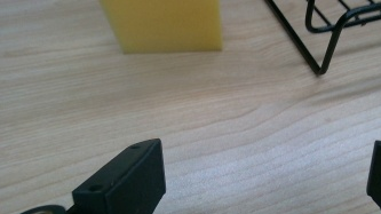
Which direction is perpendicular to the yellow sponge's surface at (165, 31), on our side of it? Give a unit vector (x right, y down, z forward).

[-0.05, 0.78, -0.62]

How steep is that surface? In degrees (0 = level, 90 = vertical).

89 degrees

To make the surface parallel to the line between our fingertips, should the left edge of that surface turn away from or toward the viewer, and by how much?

Turn it away from the viewer by 4 degrees

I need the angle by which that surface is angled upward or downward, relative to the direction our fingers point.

Down by 40 degrees

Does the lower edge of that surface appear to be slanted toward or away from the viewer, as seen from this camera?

Away

